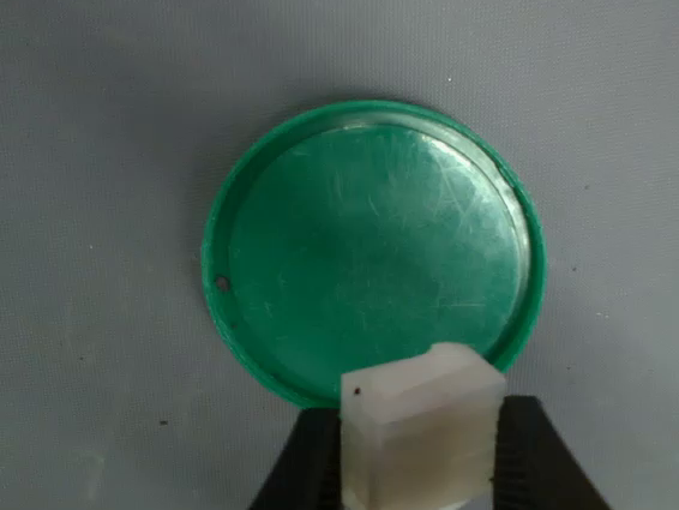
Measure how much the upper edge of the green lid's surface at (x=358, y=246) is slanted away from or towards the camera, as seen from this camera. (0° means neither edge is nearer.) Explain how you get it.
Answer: Normal (right, down, forward): (-0.07, 0.32, -0.94)
Result: Towards the camera by 18°
